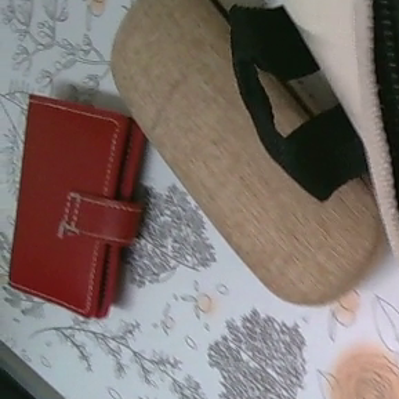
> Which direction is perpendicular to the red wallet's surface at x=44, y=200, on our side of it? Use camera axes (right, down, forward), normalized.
x=-0.69, y=-0.04, z=-0.72
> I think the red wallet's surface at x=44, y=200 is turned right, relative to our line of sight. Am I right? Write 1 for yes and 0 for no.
0
